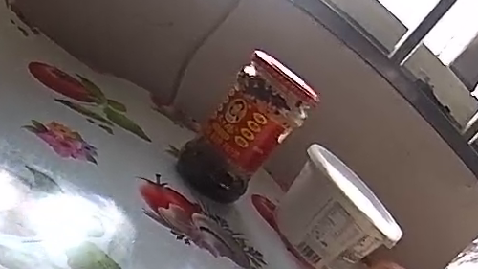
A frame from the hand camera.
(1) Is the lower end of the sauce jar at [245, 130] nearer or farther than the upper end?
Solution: Farther
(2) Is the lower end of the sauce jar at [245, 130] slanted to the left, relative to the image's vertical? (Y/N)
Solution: Y
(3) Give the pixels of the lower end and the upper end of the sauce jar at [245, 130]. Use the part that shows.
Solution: [197, 190] and [293, 72]
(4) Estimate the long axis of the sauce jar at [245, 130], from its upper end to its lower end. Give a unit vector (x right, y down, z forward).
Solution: [-0.61, 0.76, 0.22]
